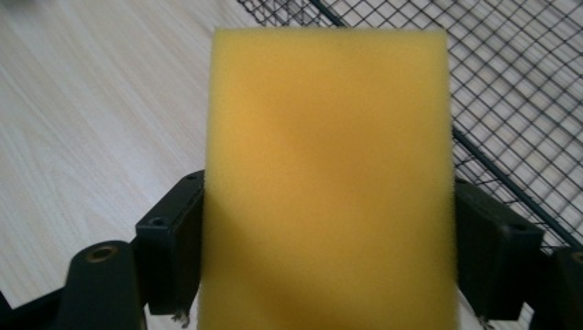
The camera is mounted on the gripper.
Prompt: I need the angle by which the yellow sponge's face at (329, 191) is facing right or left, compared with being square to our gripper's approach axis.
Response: left by 1 degree

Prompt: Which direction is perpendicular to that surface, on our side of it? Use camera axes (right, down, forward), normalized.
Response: x=0.00, y=-0.09, z=-1.00

